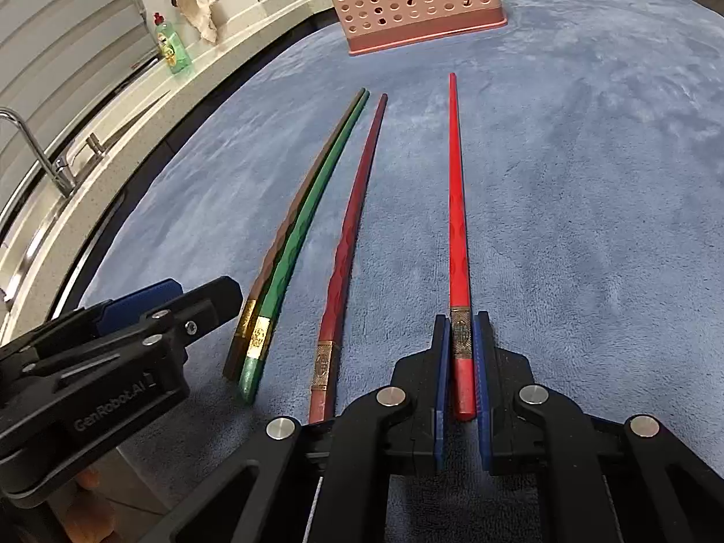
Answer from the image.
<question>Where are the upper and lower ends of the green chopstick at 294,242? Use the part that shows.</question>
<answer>368,91 and 242,401</answer>
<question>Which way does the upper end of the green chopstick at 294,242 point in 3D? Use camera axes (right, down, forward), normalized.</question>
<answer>(0.21, -0.82, 0.53)</answer>
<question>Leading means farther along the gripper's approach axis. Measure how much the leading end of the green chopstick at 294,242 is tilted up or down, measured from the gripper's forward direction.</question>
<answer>up by 36 degrees</answer>
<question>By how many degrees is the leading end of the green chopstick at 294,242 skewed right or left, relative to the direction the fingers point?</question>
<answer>right by 3 degrees</answer>
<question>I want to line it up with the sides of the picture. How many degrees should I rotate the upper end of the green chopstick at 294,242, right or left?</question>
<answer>turn it left by 22 degrees</answer>
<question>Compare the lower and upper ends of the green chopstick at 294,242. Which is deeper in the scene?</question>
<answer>upper</answer>
